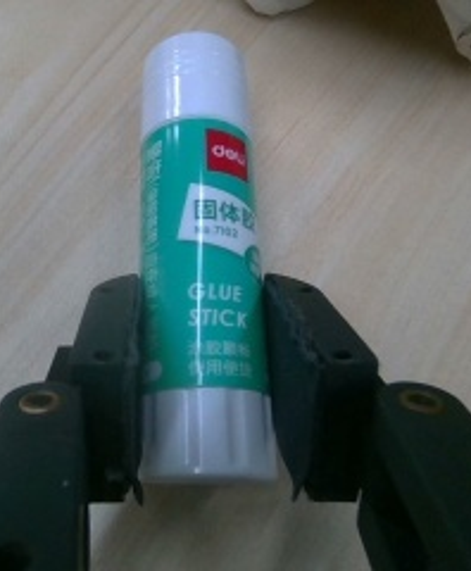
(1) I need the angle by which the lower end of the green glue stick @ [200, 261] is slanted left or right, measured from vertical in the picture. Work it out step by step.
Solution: Ends: lower [209, 481]; upper [190, 32]
Result: Right by 2 deg
